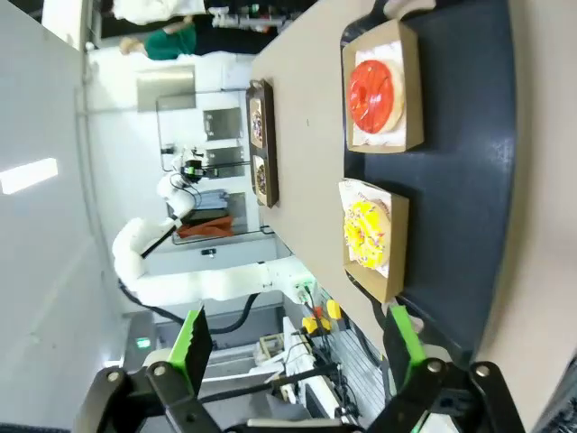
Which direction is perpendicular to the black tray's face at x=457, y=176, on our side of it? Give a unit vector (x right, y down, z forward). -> (-0.95, 0.12, -0.29)
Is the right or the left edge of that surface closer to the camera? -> Right.
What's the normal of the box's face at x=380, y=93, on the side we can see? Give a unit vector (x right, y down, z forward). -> (-0.93, 0.14, -0.34)
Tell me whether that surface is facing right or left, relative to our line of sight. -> Left.
